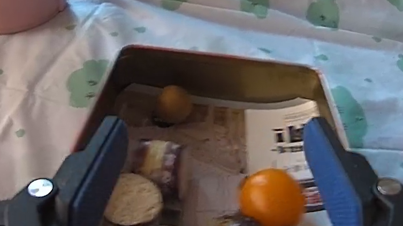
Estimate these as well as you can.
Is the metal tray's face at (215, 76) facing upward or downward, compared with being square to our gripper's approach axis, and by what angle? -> 18° down
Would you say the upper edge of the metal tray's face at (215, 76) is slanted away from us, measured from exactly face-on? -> No
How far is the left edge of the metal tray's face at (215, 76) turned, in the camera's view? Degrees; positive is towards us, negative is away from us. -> -3
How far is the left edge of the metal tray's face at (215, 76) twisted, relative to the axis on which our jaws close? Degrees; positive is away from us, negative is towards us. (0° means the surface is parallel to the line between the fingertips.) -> 3
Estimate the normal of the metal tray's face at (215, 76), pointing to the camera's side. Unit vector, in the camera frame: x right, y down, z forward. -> [-0.07, 0.73, -0.68]
